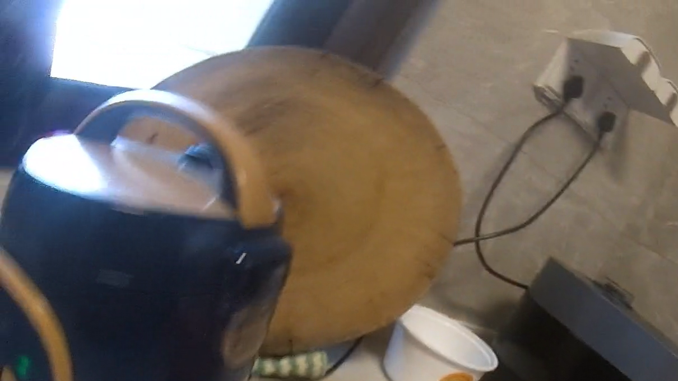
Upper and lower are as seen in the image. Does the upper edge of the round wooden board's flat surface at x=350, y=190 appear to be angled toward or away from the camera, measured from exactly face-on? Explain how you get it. Normal (right, down, forward): (0.18, -0.19, -0.97)
Result: away
